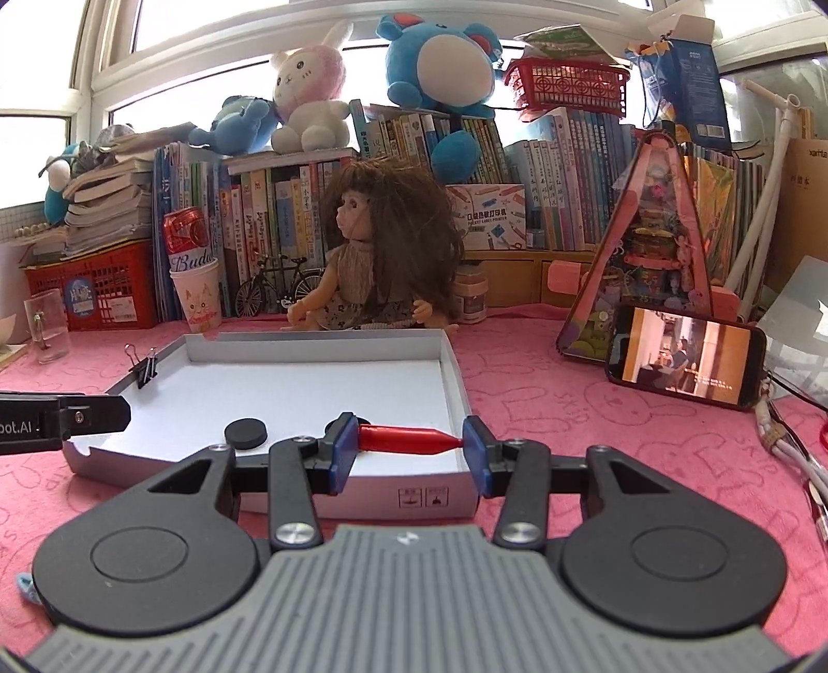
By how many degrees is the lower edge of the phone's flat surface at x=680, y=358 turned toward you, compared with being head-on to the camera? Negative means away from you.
0

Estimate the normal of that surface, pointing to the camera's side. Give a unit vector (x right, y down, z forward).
[-0.55, -0.05, -0.83]

